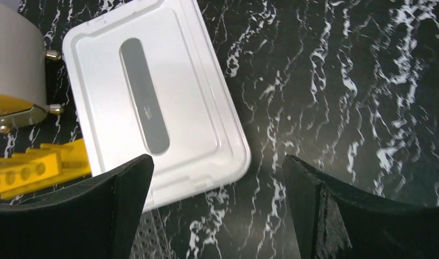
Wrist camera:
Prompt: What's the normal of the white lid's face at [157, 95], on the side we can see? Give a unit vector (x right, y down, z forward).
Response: (-0.21, -0.13, -0.97)

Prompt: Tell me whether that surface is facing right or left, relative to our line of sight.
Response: left

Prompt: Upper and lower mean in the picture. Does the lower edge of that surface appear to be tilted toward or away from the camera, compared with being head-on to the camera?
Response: toward

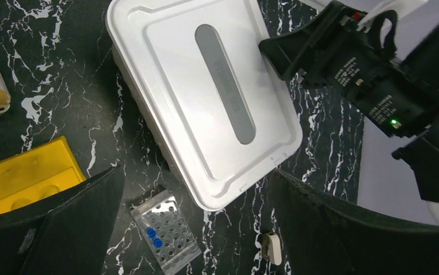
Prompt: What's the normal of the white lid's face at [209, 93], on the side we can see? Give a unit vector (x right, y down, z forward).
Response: (0.54, 0.03, -0.84)

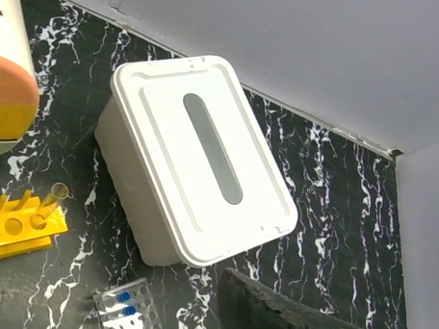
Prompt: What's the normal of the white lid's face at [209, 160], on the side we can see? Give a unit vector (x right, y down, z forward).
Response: (0.60, -0.39, -0.70)

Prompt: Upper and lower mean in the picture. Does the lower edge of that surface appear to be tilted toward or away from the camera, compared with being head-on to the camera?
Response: toward

